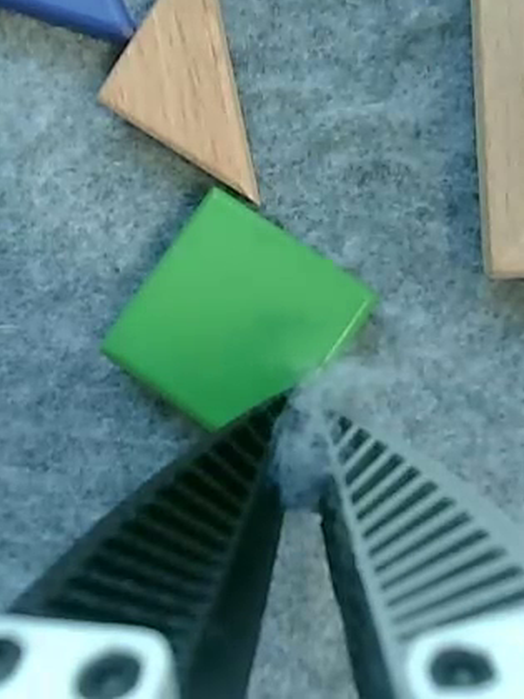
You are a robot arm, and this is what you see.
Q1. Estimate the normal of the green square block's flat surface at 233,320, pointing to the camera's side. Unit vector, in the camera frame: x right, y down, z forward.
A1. (-0.15, -0.04, -0.99)

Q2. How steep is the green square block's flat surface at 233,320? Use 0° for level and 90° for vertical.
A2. 1 degree

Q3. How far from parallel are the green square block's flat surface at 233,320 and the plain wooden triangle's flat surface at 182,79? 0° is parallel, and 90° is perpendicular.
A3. 3 degrees

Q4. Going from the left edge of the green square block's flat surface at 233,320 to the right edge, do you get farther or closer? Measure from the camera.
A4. Closer

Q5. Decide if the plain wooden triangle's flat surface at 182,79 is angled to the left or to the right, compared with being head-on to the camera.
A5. Left

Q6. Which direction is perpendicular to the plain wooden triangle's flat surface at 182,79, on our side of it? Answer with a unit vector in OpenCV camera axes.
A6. (-0.15, 0.02, -0.99)

